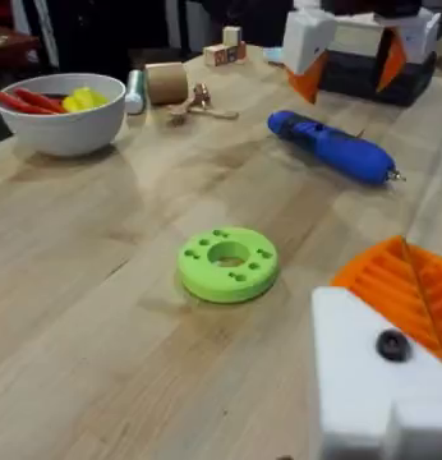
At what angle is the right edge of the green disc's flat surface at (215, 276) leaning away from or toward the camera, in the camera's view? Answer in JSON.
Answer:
{"direction": "toward", "degrees": 5}
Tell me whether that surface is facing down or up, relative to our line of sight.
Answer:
Up.
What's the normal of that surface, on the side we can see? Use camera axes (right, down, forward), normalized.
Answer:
x=-0.04, y=-0.81, z=-0.59
